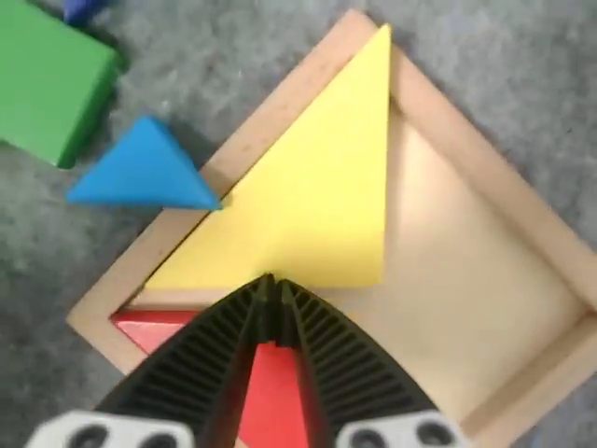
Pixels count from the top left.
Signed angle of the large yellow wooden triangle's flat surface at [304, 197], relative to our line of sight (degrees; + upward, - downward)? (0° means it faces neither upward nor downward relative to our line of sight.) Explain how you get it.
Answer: Normal (right, down, forward): [-0.05, 0.17, -0.98]
Result: -6
